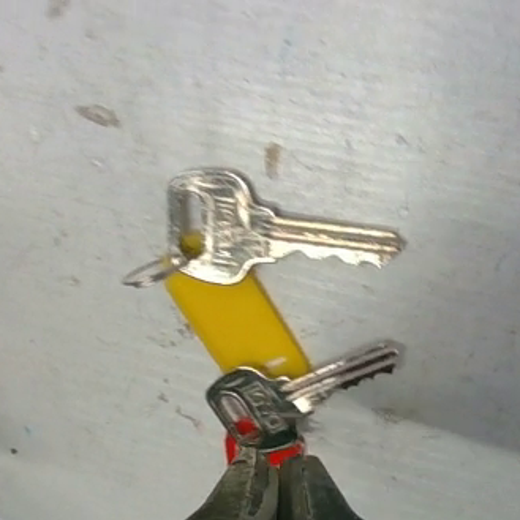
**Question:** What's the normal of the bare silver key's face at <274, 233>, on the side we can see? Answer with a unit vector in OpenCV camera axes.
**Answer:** (-0.36, 0.35, -0.87)

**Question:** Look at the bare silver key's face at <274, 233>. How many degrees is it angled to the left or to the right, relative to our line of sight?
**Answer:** Left by 21 degrees.

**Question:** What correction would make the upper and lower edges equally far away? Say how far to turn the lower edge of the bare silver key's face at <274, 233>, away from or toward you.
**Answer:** Turn it toward me by 20 degrees.

